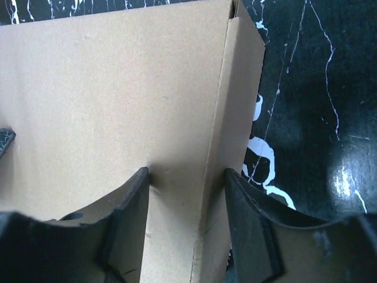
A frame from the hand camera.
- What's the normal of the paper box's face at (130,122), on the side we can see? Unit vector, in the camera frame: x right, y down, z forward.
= [-0.50, 0.08, -0.86]
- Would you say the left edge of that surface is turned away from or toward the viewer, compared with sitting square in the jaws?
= Away.
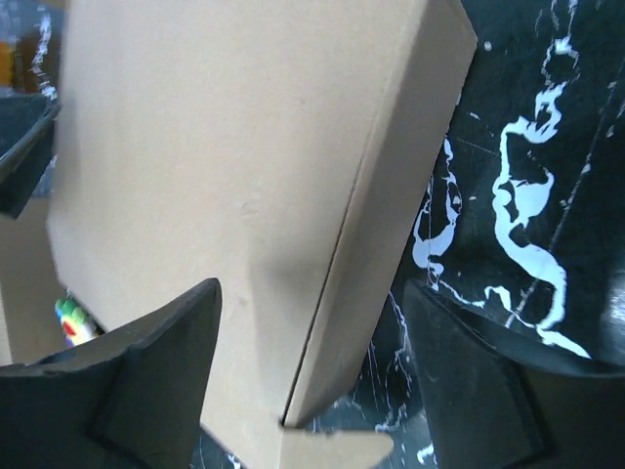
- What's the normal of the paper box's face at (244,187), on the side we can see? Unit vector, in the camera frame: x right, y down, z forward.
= [-0.60, 0.08, -0.80]
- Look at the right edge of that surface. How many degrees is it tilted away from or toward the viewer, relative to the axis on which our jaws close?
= 36° toward.
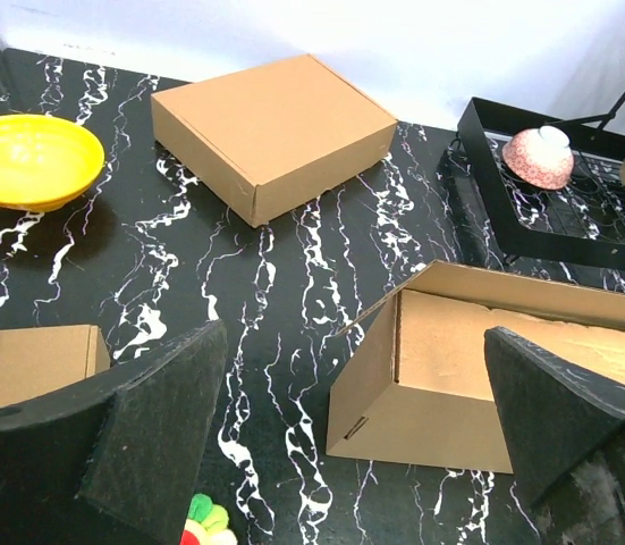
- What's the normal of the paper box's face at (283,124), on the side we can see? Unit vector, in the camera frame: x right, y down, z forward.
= [0.19, -0.60, -0.78]
